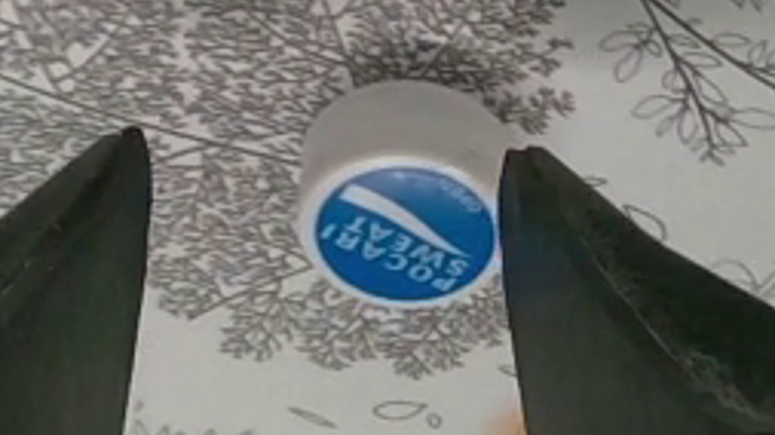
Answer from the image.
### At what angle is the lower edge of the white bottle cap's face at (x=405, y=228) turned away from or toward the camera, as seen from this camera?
Away from the camera by 43 deg.

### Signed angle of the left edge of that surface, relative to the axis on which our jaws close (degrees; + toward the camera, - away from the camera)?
-4

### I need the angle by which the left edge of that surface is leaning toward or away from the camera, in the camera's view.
Away from the camera by 2 deg.

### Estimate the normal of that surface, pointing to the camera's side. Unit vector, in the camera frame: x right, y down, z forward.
[-0.04, 0.68, -0.73]

